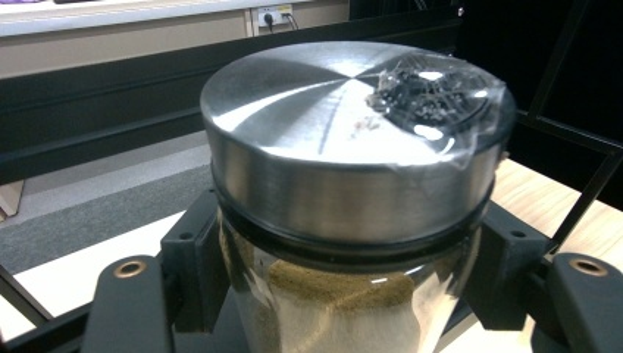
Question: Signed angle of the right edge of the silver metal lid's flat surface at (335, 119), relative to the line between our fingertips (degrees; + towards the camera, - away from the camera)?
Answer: 1

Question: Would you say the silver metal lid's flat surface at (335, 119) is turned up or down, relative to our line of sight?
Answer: up

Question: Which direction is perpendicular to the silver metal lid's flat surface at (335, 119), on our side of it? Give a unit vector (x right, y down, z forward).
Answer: [-0.01, -0.77, -0.63]

